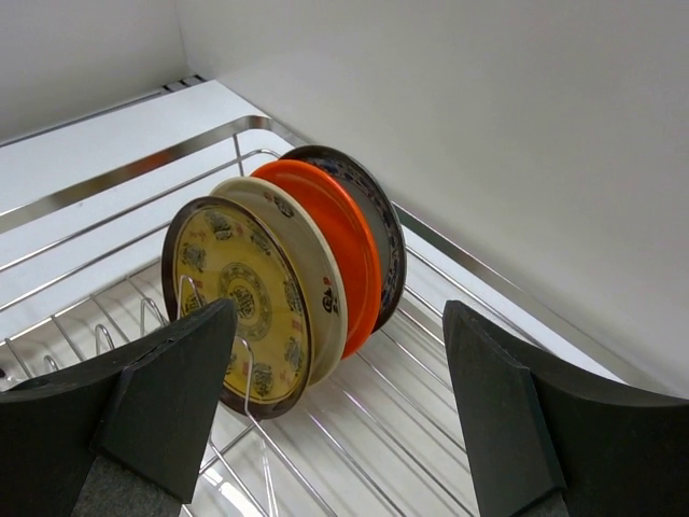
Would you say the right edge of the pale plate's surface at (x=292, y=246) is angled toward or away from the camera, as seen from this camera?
toward the camera
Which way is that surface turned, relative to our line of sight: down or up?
down
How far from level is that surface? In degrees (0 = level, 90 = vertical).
68°
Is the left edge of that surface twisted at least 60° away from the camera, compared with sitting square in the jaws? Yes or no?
no
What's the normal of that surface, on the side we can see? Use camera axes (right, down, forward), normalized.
(-0.62, 0.22, -0.75)
